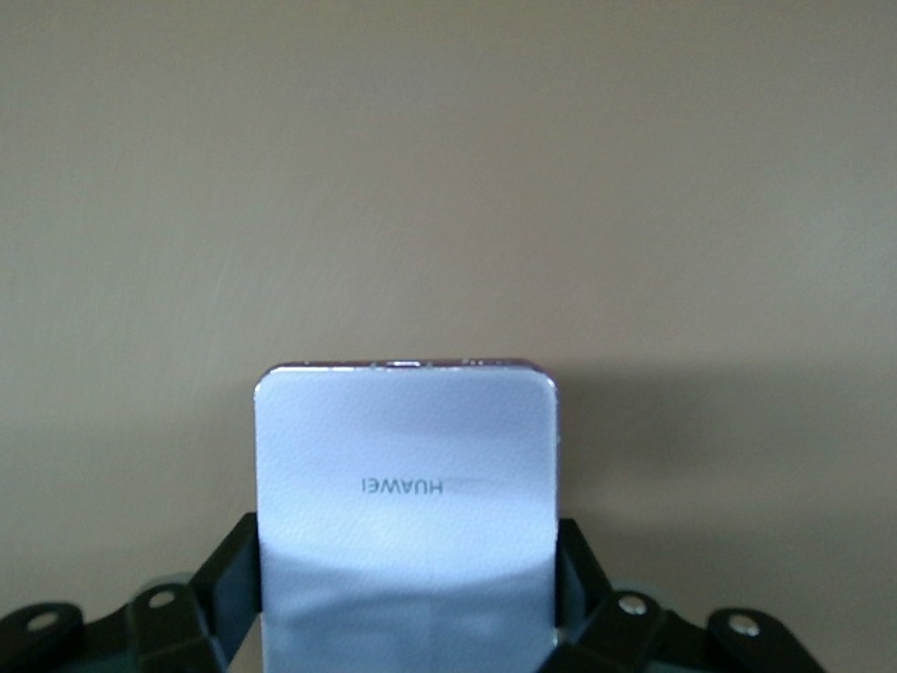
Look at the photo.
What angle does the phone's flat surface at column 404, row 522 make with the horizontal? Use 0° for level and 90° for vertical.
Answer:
2 degrees
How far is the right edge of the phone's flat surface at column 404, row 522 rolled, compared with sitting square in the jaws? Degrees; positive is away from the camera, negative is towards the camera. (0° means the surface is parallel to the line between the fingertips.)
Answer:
-2
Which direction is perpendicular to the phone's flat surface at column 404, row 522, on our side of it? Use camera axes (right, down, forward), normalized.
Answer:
(-0.03, 0.00, -1.00)
